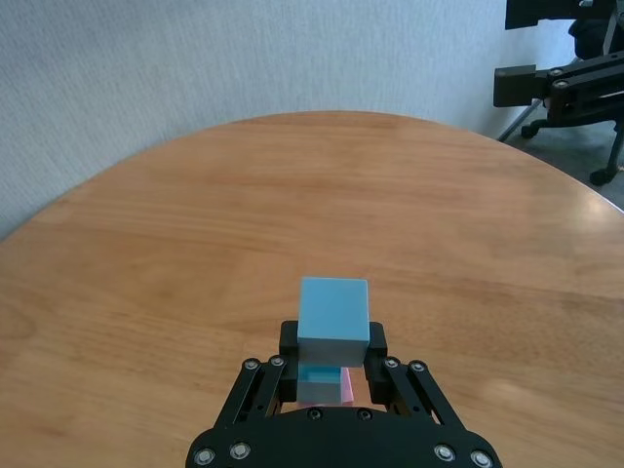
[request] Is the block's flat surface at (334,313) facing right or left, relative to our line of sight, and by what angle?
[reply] right by 5°
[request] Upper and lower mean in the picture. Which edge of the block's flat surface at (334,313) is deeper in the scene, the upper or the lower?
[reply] upper
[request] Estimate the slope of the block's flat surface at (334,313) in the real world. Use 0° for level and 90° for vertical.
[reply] 8°
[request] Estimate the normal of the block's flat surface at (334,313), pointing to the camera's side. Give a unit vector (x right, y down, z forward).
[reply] x=0.03, y=-0.65, z=-0.76
